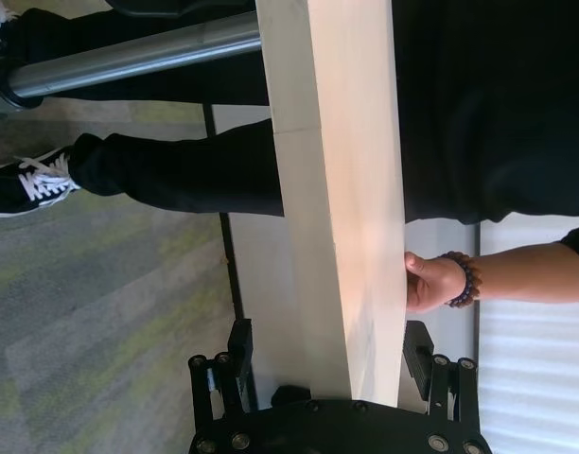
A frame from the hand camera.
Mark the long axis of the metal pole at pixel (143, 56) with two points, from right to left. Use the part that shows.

(259, 30) and (9, 85)

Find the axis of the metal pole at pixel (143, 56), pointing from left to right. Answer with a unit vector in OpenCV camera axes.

x=0.94, y=-0.04, z=-0.33

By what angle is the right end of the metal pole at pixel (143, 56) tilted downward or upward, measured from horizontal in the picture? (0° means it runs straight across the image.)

upward by 12°

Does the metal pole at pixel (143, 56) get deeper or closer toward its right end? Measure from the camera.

closer

